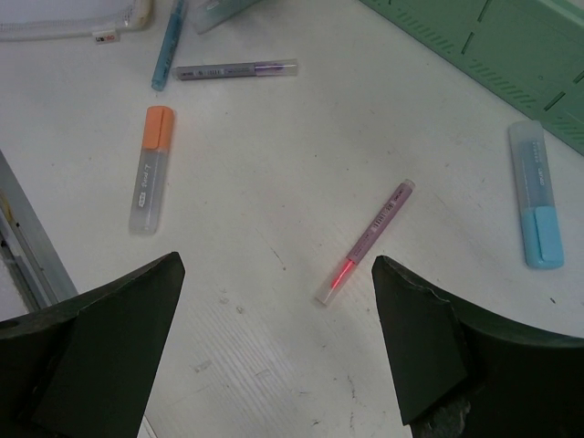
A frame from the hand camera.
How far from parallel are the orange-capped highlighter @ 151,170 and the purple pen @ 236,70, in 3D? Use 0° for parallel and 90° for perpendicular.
85°
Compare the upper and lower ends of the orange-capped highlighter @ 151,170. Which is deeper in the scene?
the upper end
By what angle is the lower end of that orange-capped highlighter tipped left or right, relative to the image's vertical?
left by 8°
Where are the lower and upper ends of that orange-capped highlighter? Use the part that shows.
142,233 and 161,105
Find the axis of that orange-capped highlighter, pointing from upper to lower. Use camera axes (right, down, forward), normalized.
[-0.08, 0.98, -0.17]
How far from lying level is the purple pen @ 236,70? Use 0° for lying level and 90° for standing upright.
1°
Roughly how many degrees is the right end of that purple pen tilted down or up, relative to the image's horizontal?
up by 4°
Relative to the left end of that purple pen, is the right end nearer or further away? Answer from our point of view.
nearer
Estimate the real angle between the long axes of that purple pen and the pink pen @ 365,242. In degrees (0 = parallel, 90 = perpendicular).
52°
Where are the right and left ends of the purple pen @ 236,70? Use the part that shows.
298,67 and 172,74
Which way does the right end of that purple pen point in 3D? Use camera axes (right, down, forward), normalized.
[1.00, -0.02, -0.09]
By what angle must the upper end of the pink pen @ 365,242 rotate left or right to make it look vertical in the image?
turn it left by 37°
